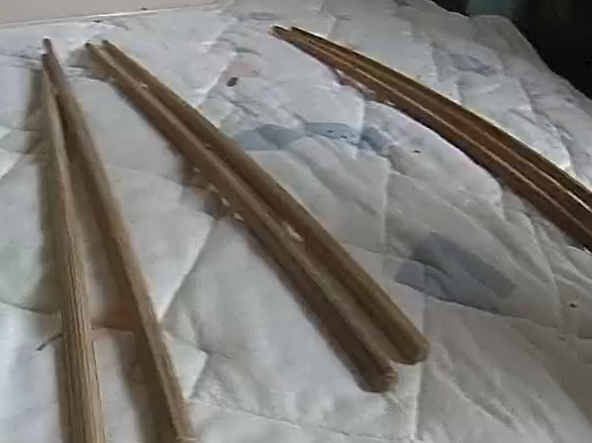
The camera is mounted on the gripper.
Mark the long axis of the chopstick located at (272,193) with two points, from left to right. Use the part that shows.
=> (104,43) and (422,360)
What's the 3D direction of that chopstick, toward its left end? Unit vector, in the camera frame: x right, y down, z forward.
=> [-0.57, -0.56, 0.60]
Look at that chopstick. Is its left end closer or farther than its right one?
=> Farther.
